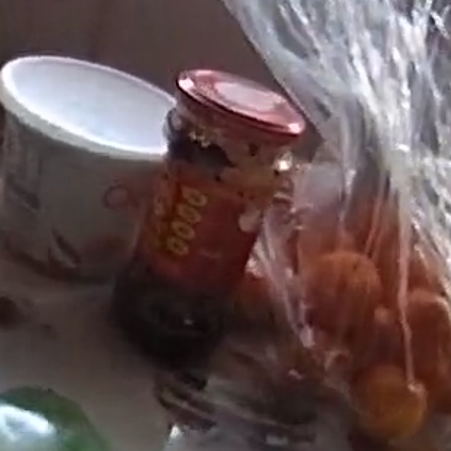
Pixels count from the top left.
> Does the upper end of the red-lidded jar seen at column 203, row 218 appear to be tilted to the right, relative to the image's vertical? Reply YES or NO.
YES
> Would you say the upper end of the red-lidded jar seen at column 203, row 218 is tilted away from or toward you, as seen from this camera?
Toward me.
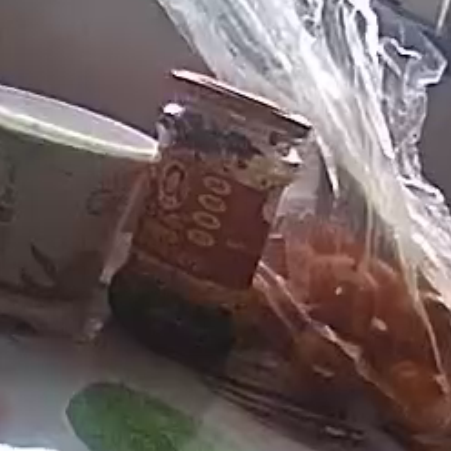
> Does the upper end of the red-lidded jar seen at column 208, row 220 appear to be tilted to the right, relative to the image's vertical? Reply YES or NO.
YES
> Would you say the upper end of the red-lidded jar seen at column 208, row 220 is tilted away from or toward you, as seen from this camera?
Toward me.
